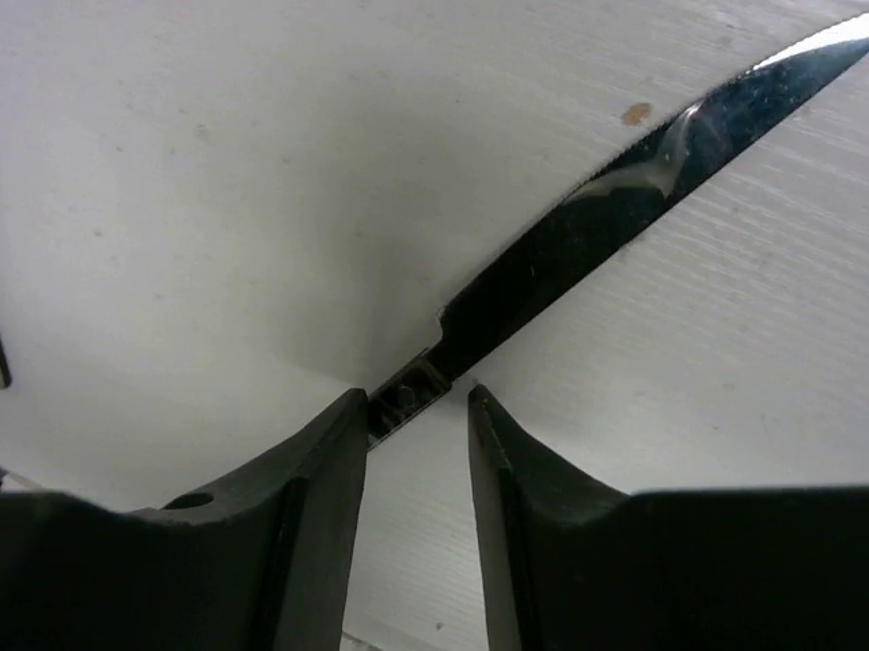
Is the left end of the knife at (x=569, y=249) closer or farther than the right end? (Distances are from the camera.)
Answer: Farther.
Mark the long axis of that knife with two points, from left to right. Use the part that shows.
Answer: (x=356, y=432) and (x=858, y=1)
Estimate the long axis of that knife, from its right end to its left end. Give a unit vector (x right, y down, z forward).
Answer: [-0.66, 0.60, 0.45]
